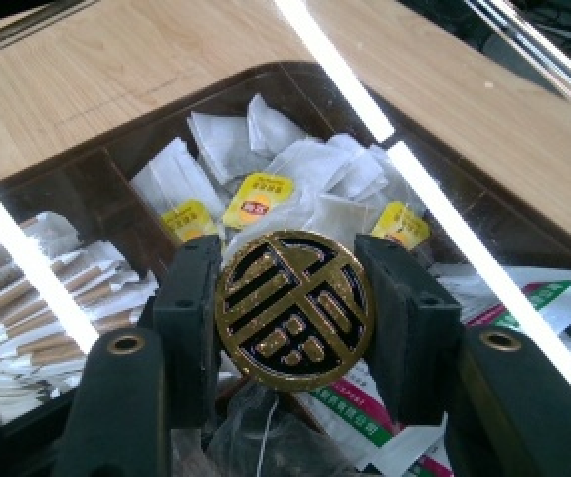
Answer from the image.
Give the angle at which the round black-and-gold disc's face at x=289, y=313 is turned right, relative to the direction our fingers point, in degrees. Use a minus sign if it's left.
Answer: -3
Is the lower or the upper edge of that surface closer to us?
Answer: Lower.
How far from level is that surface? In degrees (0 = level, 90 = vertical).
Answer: 12 degrees.
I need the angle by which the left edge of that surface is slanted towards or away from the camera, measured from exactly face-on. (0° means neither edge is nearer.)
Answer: Towards by 3 degrees.
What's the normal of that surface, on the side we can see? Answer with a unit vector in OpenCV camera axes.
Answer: x=0.04, y=-0.37, z=-0.93
